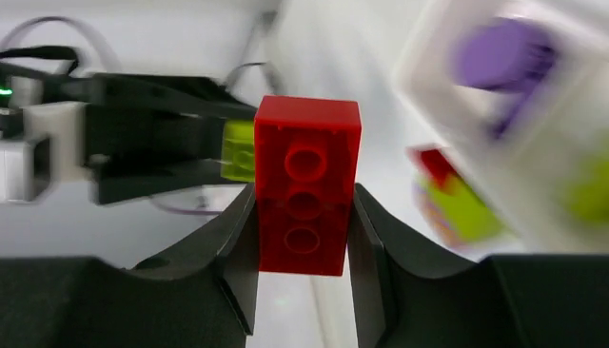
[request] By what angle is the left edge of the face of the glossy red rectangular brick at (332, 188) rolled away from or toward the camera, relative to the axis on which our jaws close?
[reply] Away from the camera by 6°.
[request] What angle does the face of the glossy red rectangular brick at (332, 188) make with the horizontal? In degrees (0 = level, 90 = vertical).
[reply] 64°.
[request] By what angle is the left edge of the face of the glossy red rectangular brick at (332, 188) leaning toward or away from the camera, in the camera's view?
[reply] Away from the camera by 3°.
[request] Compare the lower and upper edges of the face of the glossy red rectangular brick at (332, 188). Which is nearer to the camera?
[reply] The upper edge.
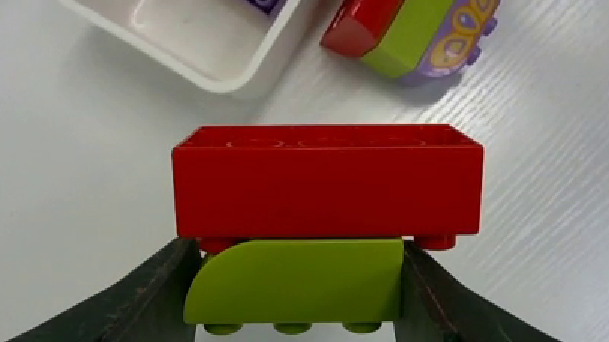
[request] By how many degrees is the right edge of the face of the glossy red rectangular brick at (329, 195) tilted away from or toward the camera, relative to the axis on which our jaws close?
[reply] Away from the camera by 1°.
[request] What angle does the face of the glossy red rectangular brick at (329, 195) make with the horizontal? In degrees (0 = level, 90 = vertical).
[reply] 17°.
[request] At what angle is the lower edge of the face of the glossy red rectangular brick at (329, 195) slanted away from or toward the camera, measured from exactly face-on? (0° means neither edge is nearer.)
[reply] Away from the camera by 12°.
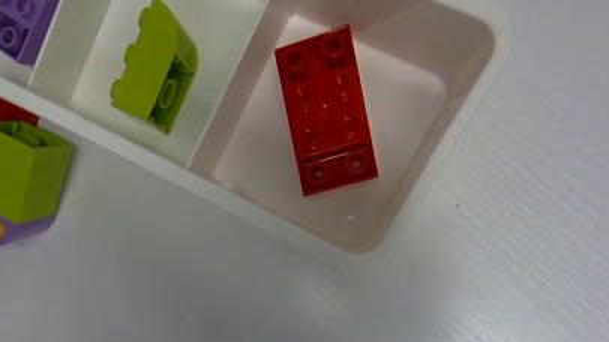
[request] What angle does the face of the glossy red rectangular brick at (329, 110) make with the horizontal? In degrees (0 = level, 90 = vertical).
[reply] 2°.
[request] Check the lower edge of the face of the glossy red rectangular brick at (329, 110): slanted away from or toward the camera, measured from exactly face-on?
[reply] Toward the camera.
